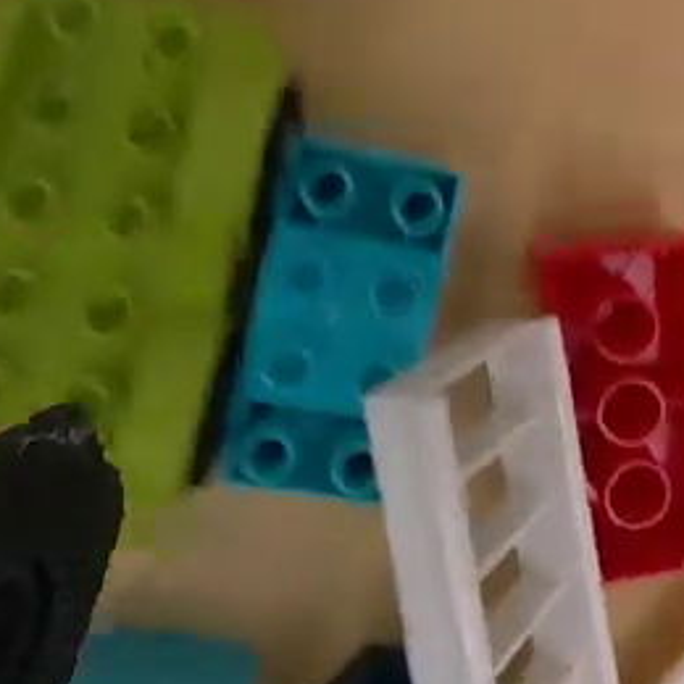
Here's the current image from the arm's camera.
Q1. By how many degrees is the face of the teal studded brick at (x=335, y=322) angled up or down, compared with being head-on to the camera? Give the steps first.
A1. Normal (right, down, forward): [-0.01, 0.24, -0.97]
Result: 13° down

